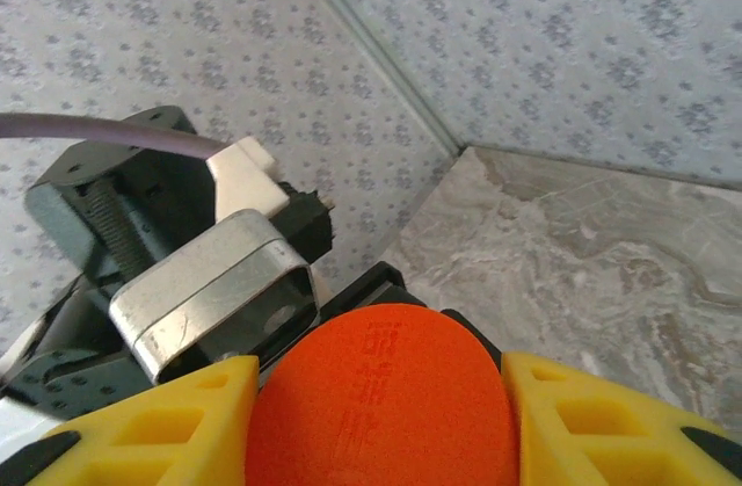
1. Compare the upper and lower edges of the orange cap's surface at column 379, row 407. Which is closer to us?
the lower edge
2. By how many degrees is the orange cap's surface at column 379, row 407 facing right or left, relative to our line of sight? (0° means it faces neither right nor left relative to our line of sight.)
12 degrees left
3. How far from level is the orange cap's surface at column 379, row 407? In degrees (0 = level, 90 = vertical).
27 degrees
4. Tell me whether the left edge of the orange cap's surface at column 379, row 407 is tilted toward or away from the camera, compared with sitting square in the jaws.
away from the camera
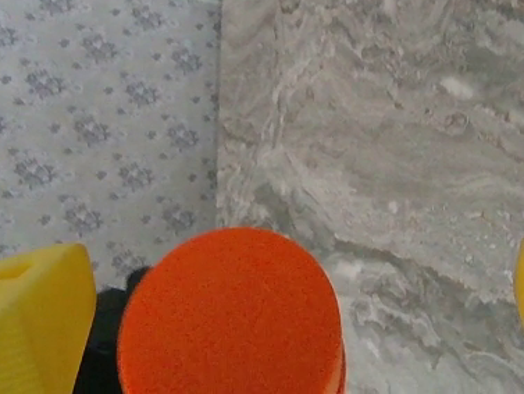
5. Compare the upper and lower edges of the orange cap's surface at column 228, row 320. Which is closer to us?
the lower edge
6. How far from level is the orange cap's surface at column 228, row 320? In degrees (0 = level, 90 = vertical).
62 degrees
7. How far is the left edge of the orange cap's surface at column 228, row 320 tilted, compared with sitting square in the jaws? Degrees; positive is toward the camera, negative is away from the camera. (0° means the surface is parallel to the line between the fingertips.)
1
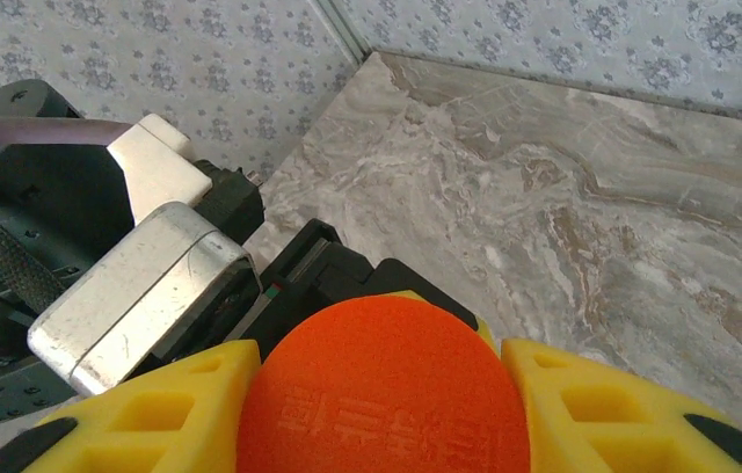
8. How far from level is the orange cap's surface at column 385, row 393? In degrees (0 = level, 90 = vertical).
27 degrees
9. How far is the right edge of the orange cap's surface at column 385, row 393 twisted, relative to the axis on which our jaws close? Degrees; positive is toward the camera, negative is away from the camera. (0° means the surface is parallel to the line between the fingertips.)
0
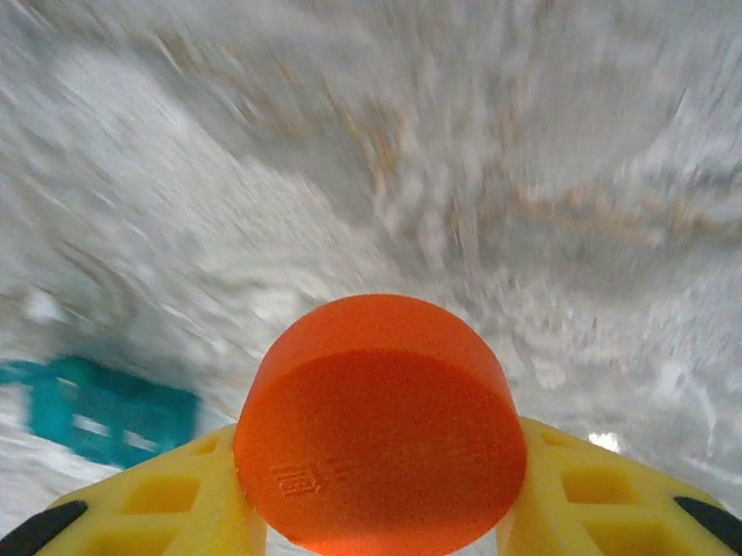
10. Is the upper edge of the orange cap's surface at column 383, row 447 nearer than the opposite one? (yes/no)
yes
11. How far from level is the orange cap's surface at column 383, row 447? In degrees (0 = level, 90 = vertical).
16 degrees
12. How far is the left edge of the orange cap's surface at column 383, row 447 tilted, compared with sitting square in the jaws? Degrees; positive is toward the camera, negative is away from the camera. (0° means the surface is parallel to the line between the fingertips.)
0
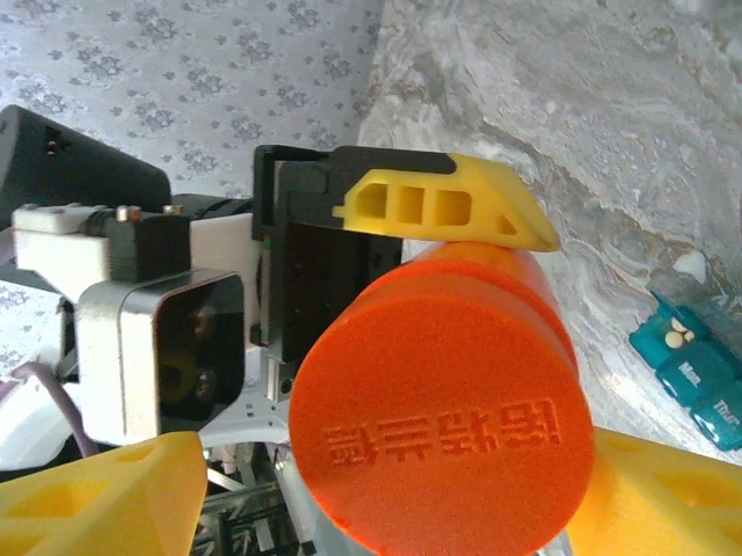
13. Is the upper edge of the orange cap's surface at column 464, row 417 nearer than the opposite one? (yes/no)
yes
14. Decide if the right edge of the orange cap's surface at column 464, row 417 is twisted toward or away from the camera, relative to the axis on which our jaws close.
toward the camera
